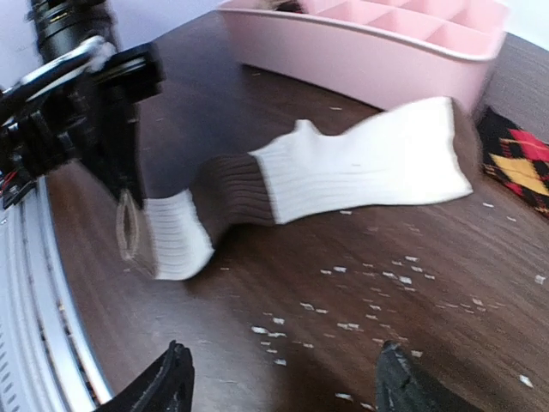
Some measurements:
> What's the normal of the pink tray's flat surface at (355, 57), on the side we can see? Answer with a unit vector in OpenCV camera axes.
x=-0.66, y=0.71, z=-0.24
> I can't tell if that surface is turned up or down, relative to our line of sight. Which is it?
Down.
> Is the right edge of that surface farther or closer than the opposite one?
Closer.
